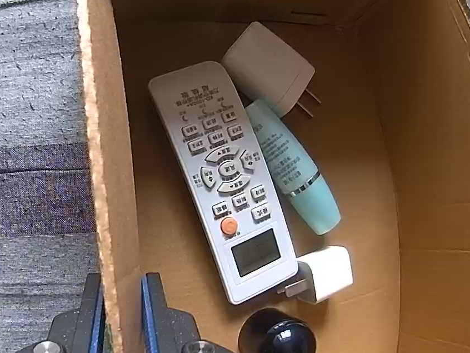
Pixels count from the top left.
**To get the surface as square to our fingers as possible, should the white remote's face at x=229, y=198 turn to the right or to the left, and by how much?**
Turn it left by 2°.

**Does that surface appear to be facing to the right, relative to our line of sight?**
Yes.

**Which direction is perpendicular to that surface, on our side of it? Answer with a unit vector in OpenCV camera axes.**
(0.37, -0.06, -0.93)

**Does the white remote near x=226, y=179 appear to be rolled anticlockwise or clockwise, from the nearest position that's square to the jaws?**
Anticlockwise.

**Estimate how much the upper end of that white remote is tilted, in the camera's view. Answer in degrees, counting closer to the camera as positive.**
5

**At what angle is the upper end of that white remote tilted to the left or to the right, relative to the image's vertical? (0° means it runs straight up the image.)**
Left by 20°.

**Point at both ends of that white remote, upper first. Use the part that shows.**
x=181, y=66 and x=263, y=295

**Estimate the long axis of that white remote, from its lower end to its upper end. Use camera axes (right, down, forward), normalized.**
(-0.34, -0.94, -0.07)

